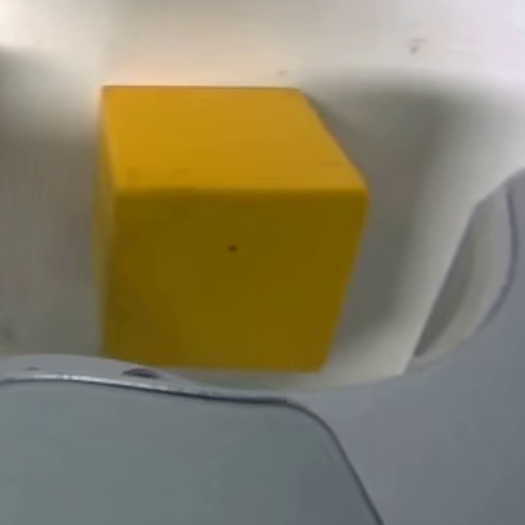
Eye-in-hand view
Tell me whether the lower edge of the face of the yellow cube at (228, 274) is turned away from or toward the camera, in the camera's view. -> away from the camera
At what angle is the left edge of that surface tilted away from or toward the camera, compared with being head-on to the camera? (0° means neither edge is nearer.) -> 15 degrees toward the camera
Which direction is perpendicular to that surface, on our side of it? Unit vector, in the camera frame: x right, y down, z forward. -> (0.24, 0.56, -0.79)
